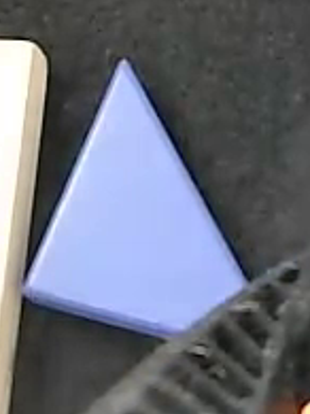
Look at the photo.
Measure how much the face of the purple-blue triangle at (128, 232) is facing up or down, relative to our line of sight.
Up by 18 deg

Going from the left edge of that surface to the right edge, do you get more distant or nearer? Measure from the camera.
Nearer

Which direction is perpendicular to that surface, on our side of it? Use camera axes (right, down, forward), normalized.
(-0.22, -0.32, -0.92)

